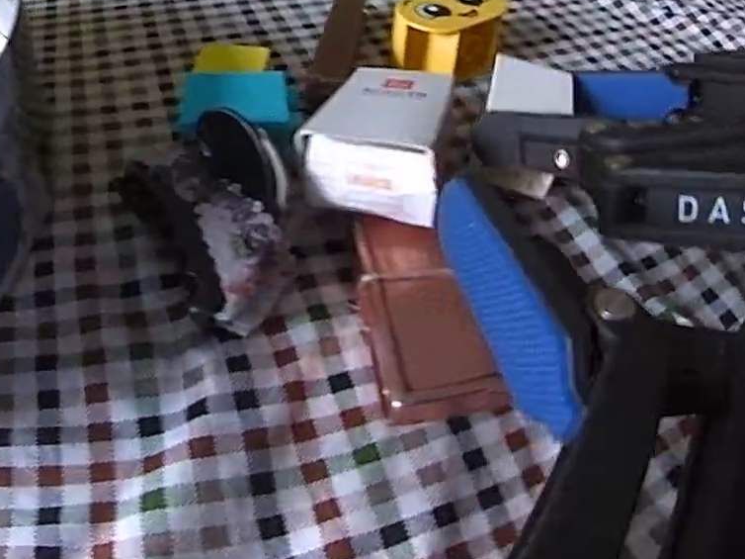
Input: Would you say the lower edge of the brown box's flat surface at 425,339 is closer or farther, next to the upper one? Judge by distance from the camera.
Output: Closer.
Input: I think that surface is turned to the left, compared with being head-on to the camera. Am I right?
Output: No.
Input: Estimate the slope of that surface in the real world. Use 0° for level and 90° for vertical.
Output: 4 degrees.
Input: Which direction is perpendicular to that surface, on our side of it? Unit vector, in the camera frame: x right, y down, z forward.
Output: [0.08, -0.57, -0.82]
